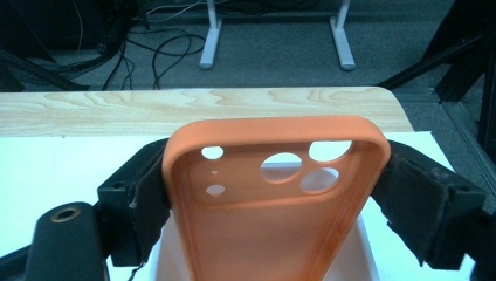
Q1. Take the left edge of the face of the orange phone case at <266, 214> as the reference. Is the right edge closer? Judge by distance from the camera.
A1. no

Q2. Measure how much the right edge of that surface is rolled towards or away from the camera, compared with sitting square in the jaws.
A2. away by 5°

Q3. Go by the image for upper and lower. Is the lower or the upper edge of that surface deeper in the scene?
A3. lower

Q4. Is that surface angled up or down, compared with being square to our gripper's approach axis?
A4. down

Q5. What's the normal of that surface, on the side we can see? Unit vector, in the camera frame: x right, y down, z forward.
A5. x=0.08, y=0.55, z=-0.83

